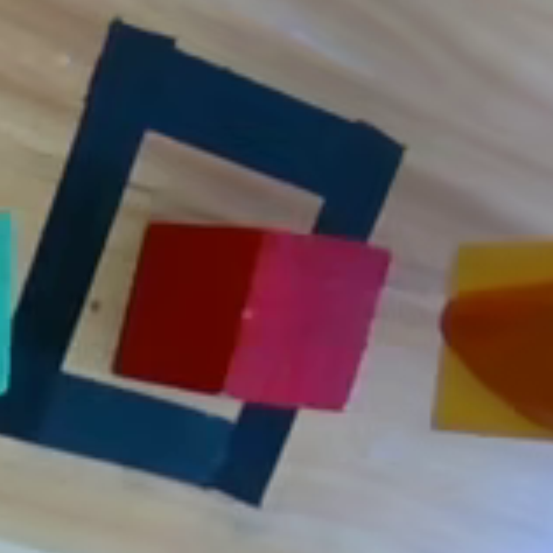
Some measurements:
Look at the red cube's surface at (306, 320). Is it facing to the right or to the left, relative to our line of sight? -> Right.
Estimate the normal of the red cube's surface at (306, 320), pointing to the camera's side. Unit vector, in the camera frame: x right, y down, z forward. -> [0.69, 0.12, -0.72]
